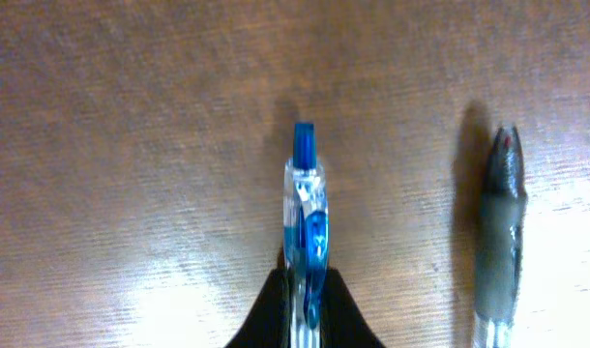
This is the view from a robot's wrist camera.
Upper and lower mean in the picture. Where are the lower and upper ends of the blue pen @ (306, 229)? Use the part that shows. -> (307, 347) and (304, 123)
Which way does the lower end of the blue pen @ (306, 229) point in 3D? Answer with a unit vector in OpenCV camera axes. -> x=0.02, y=1.00, z=0.06
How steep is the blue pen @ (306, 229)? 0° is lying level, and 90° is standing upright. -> 15°
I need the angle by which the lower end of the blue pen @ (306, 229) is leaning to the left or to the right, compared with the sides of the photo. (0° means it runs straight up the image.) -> Right by 1°
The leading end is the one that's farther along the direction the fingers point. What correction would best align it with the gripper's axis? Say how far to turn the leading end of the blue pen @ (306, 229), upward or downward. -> Turn it down by 68°
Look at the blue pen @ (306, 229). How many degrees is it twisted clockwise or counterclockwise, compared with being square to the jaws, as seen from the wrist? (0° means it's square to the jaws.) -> CCW by 1°
